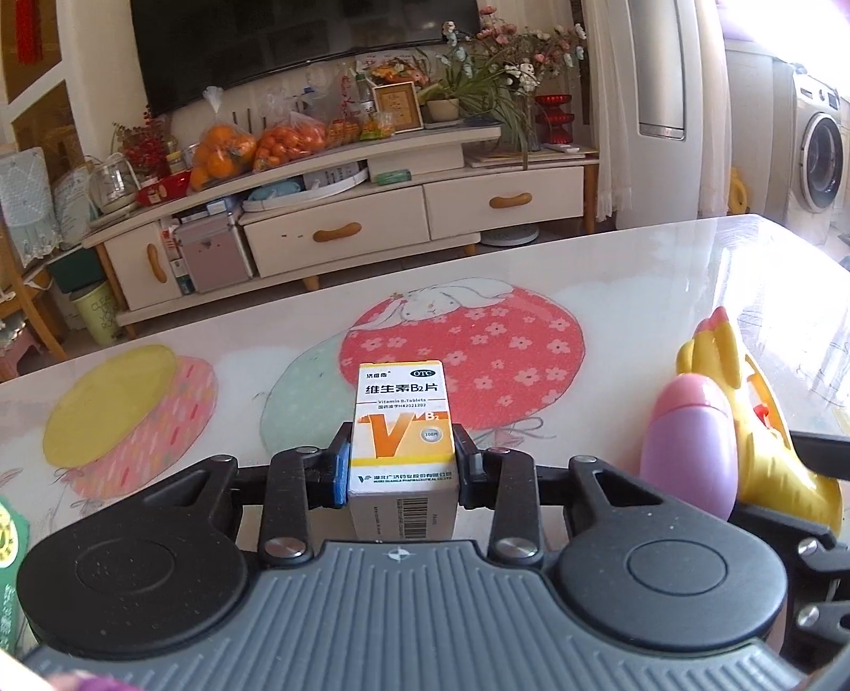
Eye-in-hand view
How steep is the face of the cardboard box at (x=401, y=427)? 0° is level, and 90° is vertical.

7 degrees.

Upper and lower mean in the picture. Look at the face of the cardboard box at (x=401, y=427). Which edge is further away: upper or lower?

The upper edge.

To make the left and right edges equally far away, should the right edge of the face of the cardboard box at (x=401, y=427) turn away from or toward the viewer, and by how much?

Turn it away from the viewer by 3 degrees.

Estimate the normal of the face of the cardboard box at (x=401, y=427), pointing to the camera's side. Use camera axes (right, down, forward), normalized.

(-0.01, -0.76, -0.65)

